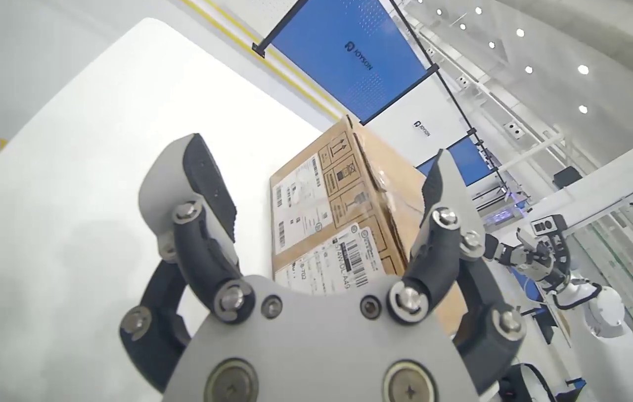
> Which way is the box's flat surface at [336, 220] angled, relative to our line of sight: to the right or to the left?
left
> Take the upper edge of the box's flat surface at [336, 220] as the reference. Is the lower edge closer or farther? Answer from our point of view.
closer
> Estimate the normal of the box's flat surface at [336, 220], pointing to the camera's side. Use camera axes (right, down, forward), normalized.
(-0.65, -0.31, -0.70)
